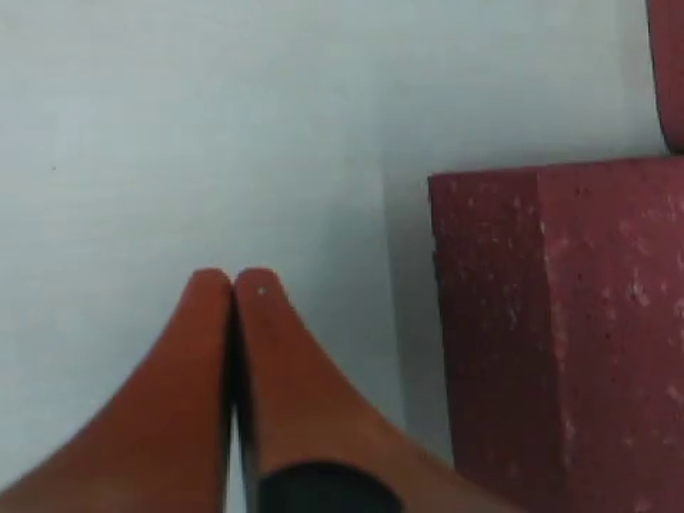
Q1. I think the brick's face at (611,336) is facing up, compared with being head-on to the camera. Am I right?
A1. nope

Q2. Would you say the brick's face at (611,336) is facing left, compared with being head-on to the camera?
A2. nope

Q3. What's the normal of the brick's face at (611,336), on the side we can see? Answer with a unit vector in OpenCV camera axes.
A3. (0.53, 0.08, -0.85)

